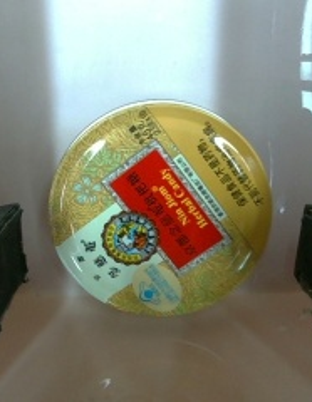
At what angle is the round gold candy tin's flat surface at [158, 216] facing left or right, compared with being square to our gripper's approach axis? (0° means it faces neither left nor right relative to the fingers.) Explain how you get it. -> Normal (right, down, forward): (0.05, 0.25, -0.97)
Fingers: (-0.08, -0.31, 0.95)
Result: left by 2°
